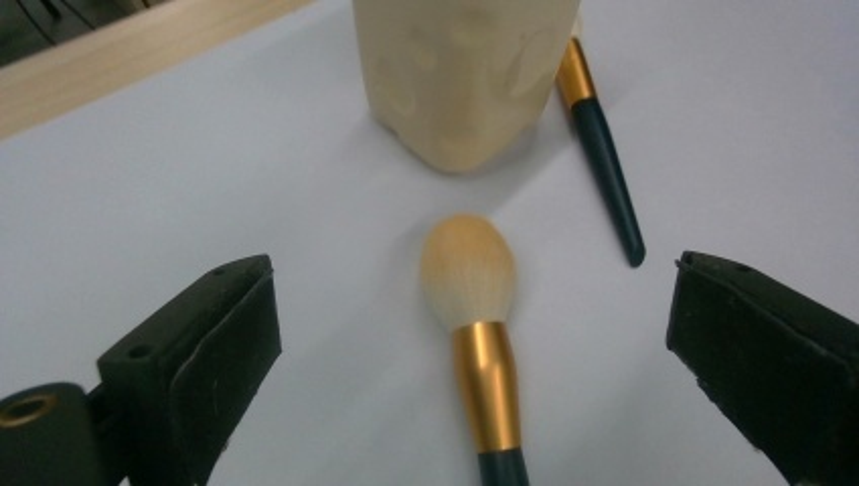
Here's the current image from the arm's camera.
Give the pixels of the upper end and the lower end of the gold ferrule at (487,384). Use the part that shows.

(475,323) and (500,450)

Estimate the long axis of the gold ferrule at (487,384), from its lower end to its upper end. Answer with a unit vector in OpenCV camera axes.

(-0.17, -0.95, 0.25)

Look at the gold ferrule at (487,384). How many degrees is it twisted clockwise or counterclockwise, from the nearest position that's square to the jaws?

CCW by 11°.

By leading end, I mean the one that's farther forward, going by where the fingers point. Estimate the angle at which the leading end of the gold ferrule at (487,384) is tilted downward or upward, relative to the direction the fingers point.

Up by 58°.

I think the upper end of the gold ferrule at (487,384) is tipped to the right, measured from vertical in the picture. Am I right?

No.

